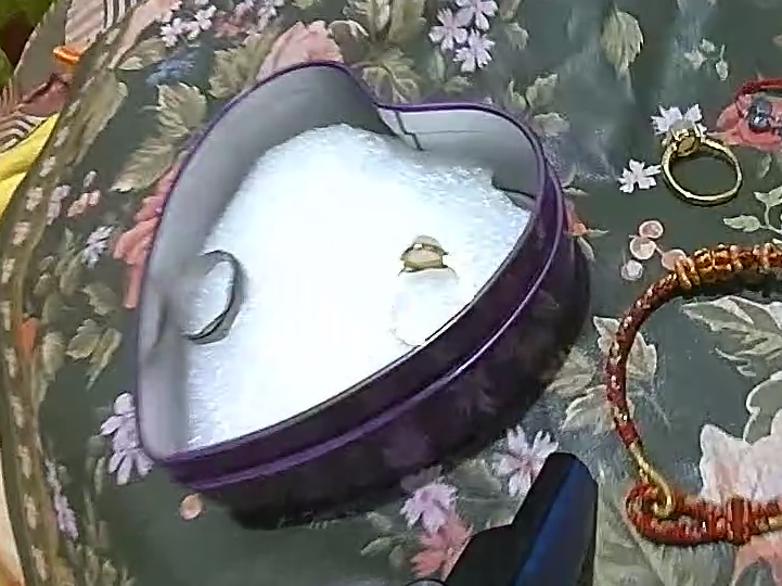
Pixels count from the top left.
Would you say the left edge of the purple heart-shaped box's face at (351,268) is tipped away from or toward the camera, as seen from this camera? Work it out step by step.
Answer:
Normal (right, down, forward): [-0.40, -0.49, -0.77]
Result: Away
